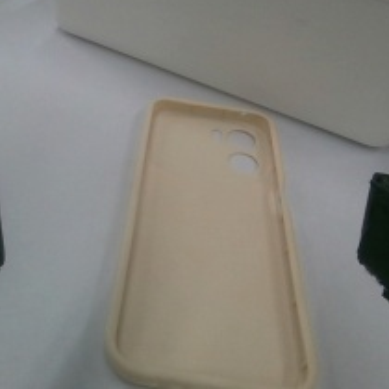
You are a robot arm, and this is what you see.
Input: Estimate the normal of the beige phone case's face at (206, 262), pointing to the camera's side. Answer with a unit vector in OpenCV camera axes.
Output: [0.21, -0.65, -0.73]
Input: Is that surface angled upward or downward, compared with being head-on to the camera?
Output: Up
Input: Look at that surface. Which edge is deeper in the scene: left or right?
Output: Right
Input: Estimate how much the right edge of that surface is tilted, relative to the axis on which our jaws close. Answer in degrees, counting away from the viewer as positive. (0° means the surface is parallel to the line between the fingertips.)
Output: 7
